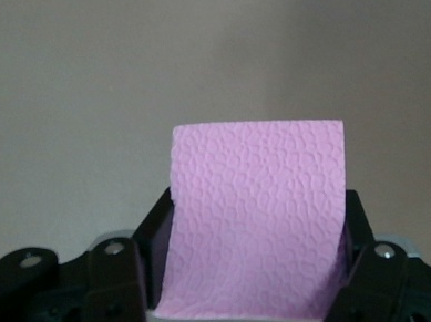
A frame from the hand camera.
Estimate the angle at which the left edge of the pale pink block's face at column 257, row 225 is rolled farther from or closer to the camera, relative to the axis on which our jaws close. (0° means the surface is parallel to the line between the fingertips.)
farther by 6 deg
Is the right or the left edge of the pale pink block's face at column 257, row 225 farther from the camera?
left
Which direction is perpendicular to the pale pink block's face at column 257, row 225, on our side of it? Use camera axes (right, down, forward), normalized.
x=-0.26, y=-0.27, z=-0.93
